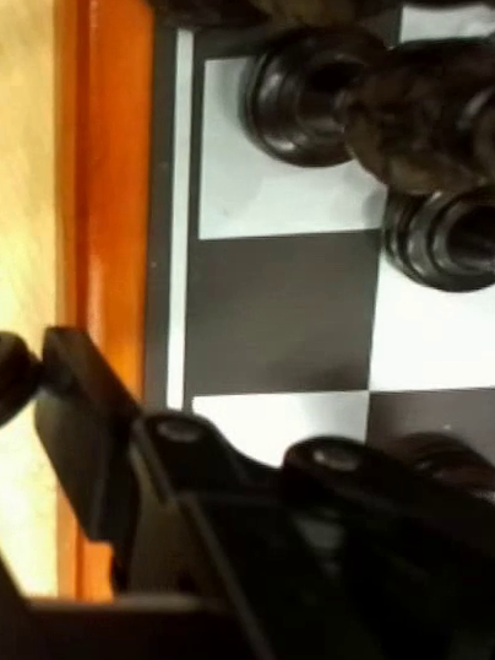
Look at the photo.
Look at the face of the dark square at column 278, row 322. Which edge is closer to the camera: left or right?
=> The left edge.
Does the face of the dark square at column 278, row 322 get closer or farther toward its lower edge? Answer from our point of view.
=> Farther.
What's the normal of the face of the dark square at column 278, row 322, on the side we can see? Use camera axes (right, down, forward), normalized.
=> [0.29, 0.37, -0.88]
